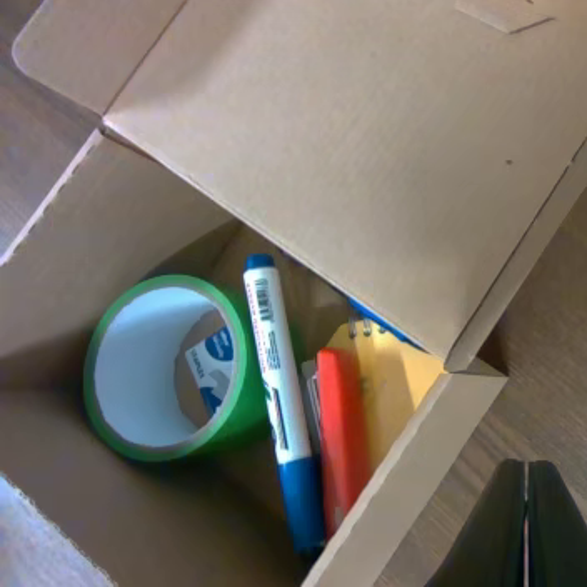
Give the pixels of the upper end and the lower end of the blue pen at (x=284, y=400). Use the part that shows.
(x=257, y=254) and (x=313, y=554)
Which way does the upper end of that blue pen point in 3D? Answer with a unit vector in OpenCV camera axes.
[-0.17, -0.96, 0.23]
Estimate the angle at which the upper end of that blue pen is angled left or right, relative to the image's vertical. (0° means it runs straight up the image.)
left by 11°
